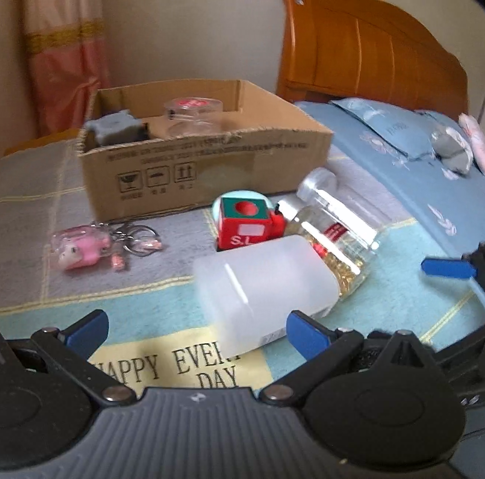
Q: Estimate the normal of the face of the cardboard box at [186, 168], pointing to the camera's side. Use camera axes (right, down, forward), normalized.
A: (0.40, 0.69, -0.61)
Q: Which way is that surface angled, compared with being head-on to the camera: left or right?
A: Right
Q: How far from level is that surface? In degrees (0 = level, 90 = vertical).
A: 88 degrees
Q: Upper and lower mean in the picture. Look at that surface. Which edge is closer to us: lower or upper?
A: The upper edge
